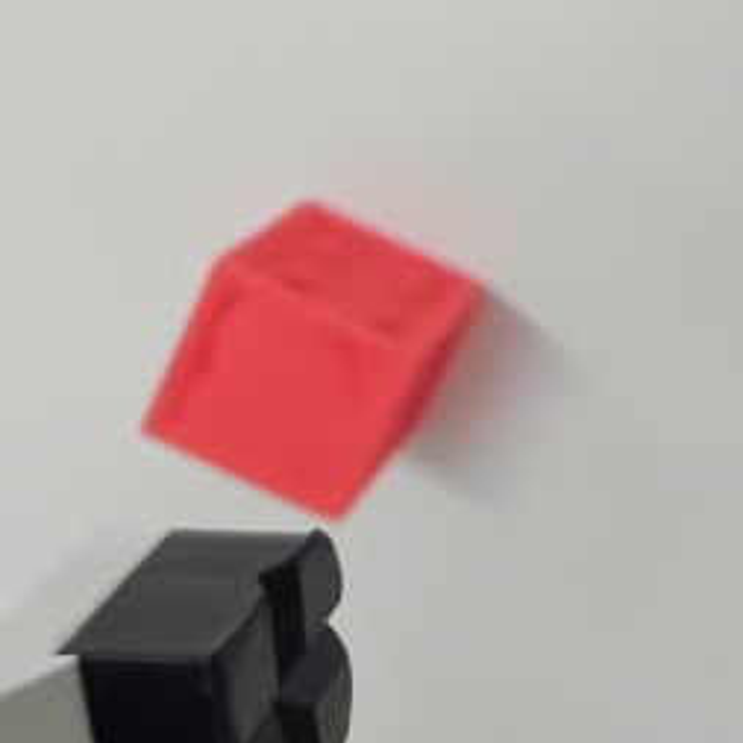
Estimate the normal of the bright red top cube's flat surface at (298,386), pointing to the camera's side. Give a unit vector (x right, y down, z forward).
(-0.37, 0.35, -0.86)
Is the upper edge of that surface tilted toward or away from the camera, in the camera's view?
Toward.
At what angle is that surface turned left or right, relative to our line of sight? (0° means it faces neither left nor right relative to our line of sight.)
26° left.
